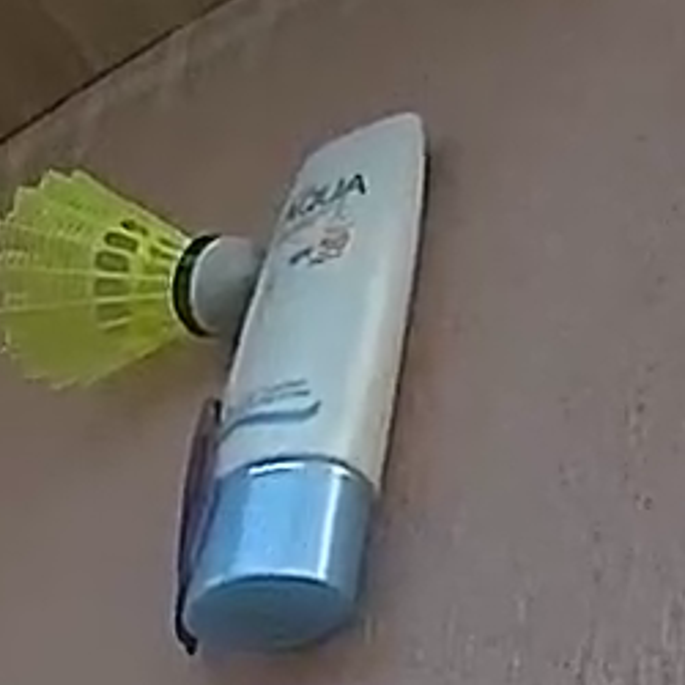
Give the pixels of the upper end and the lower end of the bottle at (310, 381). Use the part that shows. (377, 107) and (255, 659)
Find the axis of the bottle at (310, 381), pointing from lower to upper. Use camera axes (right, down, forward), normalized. [0.16, -0.78, 0.60]
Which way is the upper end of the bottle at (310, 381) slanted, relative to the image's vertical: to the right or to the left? Right.
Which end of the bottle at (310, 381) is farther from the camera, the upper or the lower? Upper.
